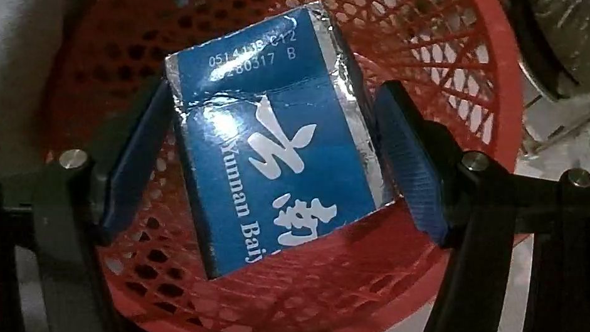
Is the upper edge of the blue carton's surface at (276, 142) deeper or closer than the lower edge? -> deeper
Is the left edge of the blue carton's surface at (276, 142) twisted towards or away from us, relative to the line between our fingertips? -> away from us
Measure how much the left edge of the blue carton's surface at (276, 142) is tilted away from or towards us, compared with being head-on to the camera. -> away from us by 7°
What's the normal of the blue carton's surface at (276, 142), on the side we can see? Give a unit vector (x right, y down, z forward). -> [-0.07, -0.10, -0.99]
